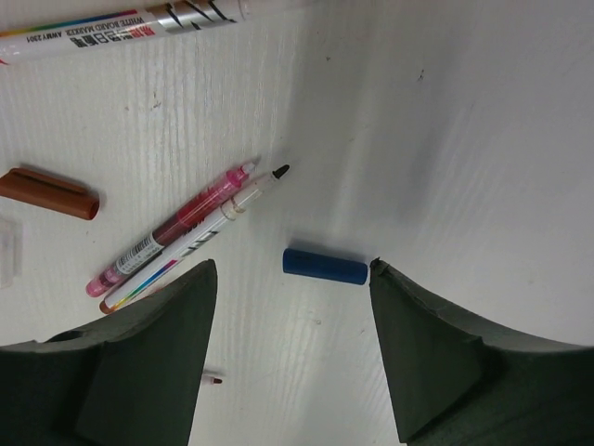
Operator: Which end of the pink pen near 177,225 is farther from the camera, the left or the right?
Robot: Left
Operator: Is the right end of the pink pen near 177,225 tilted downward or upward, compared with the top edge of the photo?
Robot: Up
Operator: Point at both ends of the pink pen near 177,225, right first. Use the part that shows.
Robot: 255,163 and 89,295
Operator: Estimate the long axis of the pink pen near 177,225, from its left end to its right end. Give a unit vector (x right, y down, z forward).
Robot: x=0.78, y=-0.52, z=-0.35
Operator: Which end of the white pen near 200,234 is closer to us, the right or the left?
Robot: Right
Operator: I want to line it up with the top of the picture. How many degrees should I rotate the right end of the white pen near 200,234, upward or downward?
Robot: Turn it 39 degrees down
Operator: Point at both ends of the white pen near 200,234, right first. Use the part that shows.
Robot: 287,164 and 103,312
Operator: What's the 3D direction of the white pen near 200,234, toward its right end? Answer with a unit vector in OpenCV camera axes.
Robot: x=0.77, y=-0.55, z=-0.34
